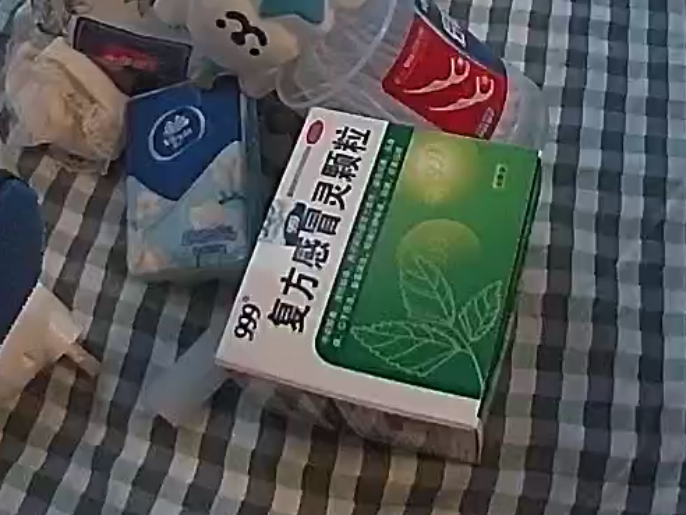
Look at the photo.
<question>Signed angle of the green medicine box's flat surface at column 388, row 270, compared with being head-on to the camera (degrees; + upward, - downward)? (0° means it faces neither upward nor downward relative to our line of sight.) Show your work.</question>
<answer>Normal (right, down, forward): (-0.12, -0.39, -0.91)
Result: 22</answer>
